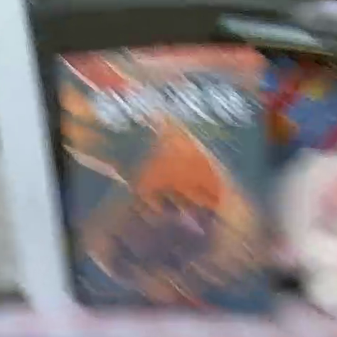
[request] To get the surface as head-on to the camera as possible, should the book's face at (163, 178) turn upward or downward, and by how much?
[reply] Turn it 3 degrees down
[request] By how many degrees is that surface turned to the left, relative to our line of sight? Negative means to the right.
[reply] 7
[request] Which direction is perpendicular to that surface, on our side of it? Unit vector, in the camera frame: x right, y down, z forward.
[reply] x=-0.12, y=-0.08, z=-0.99
